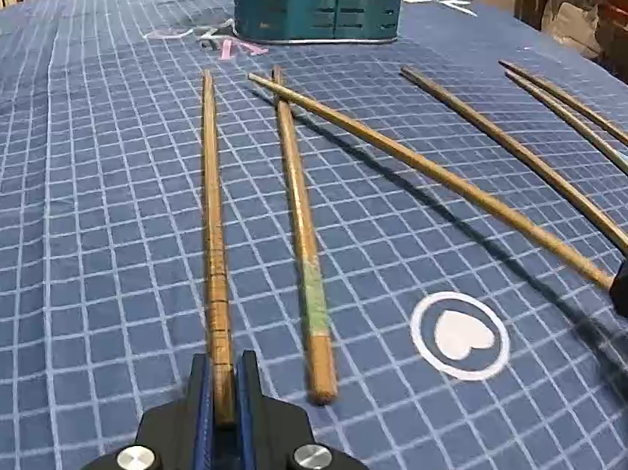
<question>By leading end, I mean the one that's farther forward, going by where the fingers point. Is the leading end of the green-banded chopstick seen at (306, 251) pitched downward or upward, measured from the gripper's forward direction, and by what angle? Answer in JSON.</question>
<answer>{"direction": "up", "degrees": 30}</answer>
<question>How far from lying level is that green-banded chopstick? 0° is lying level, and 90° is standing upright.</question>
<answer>0 deg.</answer>
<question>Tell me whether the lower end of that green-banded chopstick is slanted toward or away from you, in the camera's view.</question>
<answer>Toward.</answer>
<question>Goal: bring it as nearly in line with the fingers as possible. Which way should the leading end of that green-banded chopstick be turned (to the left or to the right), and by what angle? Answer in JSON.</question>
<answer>{"turn": "left", "degrees": 2}</answer>
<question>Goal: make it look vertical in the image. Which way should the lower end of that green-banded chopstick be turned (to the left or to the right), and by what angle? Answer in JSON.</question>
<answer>{"turn": "left", "degrees": 8}</answer>
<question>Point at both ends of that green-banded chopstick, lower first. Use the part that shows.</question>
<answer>(324, 405) and (281, 98)</answer>
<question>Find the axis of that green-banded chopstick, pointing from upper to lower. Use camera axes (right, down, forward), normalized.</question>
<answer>x=0.11, y=0.68, z=-0.73</answer>
